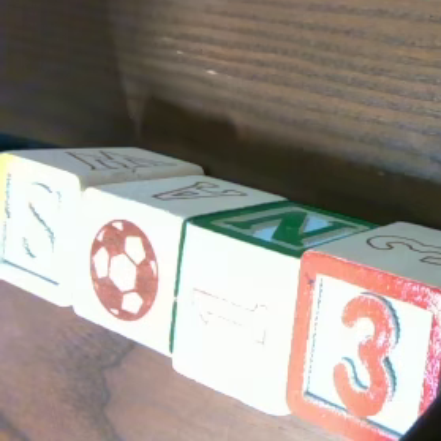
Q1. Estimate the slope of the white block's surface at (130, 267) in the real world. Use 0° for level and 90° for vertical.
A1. 3 deg

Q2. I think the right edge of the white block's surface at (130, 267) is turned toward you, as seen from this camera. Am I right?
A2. Yes

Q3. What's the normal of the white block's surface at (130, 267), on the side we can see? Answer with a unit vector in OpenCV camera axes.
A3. (-0.75, 0.04, -0.66)

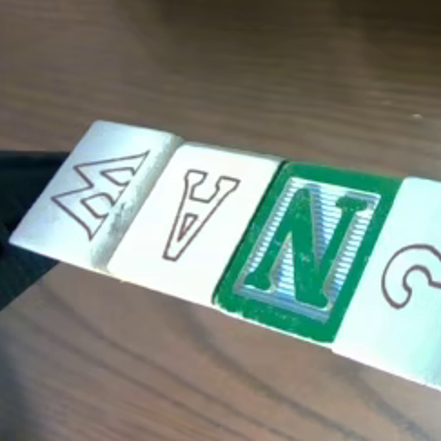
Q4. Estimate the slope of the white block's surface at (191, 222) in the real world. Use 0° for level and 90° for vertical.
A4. 35 deg

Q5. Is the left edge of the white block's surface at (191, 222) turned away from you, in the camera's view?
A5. Yes

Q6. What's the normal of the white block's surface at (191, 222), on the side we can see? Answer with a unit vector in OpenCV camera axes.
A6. (-0.66, -0.37, -0.66)

